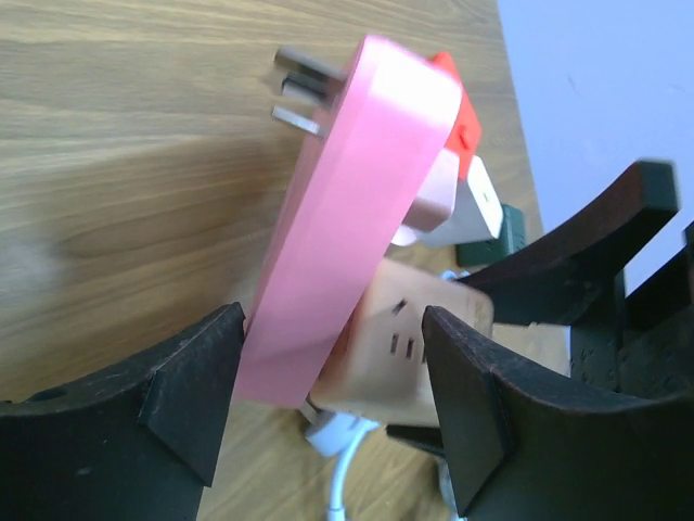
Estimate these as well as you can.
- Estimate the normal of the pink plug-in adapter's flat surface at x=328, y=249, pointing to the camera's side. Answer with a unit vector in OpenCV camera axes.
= x=0.10, y=0.50, z=-0.86
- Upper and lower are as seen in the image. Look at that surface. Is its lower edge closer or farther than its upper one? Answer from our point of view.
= Farther
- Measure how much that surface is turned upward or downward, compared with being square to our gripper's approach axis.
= Up by 20 degrees
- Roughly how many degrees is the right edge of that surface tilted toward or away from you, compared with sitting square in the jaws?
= Away by 6 degrees
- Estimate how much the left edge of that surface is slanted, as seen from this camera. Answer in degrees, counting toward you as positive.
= 4
